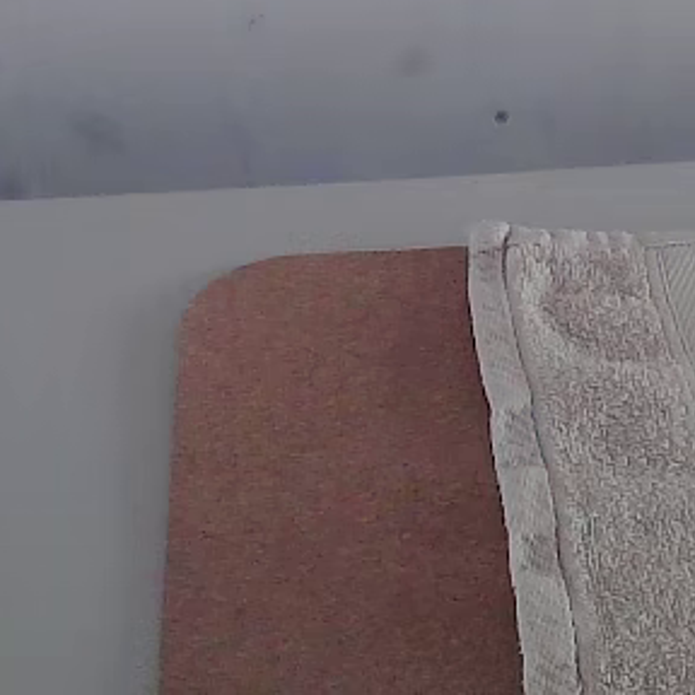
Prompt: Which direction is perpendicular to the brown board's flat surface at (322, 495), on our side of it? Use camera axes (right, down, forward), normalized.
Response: x=-0.03, y=-0.74, z=-0.67

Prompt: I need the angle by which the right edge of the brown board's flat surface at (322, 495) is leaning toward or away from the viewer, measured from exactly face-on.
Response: toward the viewer by 3°

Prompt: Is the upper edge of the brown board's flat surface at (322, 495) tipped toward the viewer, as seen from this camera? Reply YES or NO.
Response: NO

